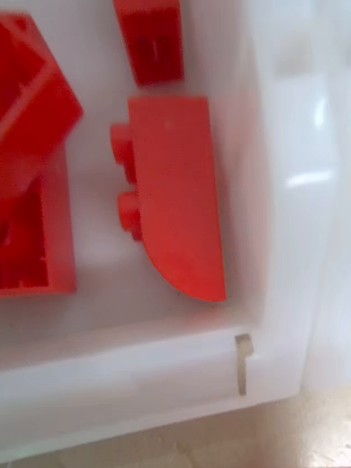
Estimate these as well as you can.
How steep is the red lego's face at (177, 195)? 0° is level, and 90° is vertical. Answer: 3 degrees
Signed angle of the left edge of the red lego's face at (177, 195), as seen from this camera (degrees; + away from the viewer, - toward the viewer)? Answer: 6
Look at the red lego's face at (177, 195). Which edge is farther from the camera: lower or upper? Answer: Upper
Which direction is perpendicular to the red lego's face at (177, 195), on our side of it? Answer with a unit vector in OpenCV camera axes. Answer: x=-0.12, y=-0.17, z=-0.98
